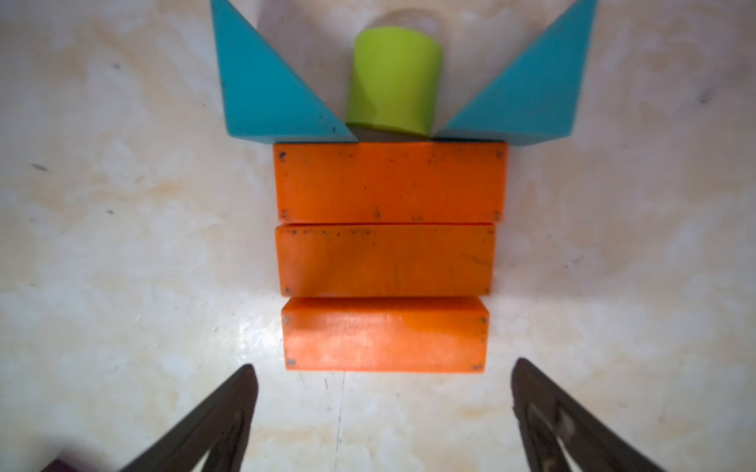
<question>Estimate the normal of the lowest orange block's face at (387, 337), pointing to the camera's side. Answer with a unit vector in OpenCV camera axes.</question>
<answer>(-0.02, 0.18, -0.98)</answer>
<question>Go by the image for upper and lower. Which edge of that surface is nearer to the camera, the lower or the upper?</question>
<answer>the upper edge</answer>
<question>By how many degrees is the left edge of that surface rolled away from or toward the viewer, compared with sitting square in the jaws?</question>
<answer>1 degree away from the viewer</answer>
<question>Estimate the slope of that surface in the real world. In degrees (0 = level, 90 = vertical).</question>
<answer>1 degree</answer>
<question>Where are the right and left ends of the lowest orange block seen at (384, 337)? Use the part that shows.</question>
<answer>(492, 340) and (278, 334)</answer>
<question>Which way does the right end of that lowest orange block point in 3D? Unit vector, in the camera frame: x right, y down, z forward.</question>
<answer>(1.00, 0.02, -0.02)</answer>
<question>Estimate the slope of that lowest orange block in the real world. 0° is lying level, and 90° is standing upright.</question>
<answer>1 degree</answer>
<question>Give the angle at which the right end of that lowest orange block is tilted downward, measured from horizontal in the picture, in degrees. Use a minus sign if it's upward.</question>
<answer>1</answer>
